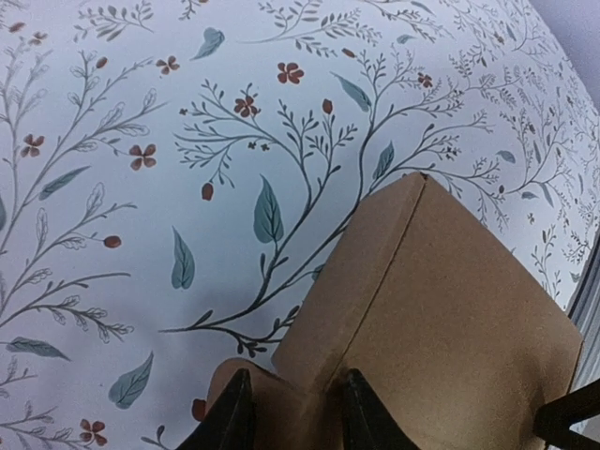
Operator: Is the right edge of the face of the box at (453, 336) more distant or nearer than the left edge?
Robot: more distant
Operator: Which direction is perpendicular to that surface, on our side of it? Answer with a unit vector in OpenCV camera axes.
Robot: x=0.30, y=-0.20, z=-0.93
